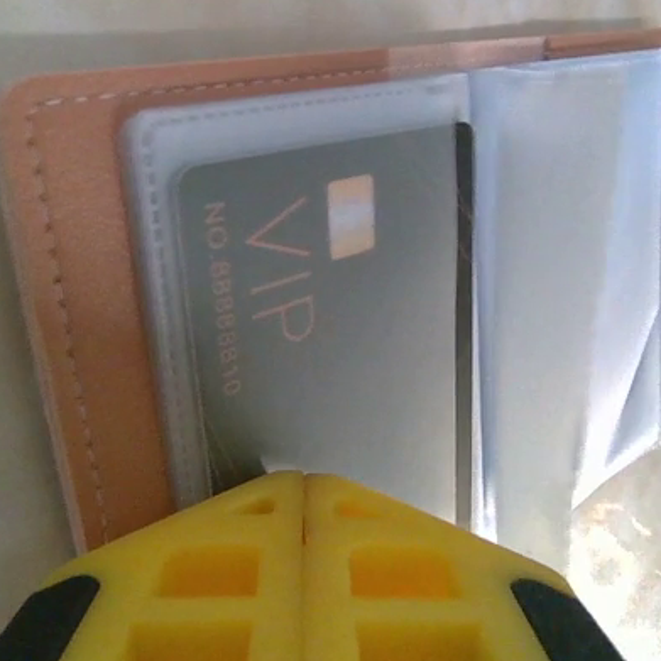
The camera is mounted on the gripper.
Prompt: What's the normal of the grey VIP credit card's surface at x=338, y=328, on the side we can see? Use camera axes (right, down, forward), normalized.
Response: x=0.66, y=0.21, z=-0.72

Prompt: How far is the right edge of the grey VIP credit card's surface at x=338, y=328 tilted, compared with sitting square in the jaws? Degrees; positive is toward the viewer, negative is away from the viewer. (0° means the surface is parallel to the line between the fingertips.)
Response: -39

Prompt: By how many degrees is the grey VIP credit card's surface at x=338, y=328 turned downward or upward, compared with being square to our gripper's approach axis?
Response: upward by 16 degrees

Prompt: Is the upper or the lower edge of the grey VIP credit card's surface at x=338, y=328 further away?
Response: the lower edge

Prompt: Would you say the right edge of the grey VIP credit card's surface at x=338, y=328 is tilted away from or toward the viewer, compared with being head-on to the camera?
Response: away from the viewer

